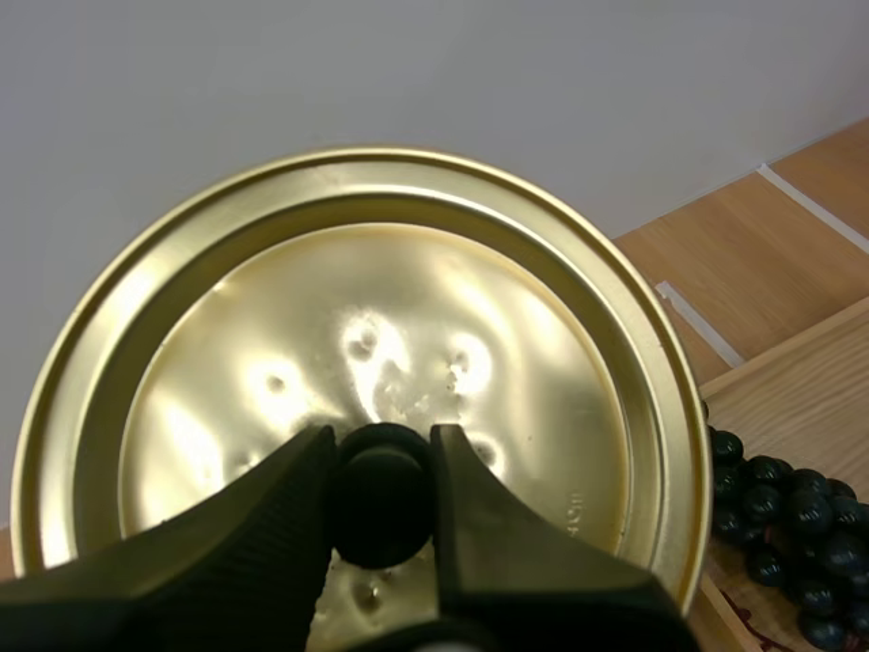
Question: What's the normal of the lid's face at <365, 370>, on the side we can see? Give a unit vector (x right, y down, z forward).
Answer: (0.05, -0.15, -0.99)

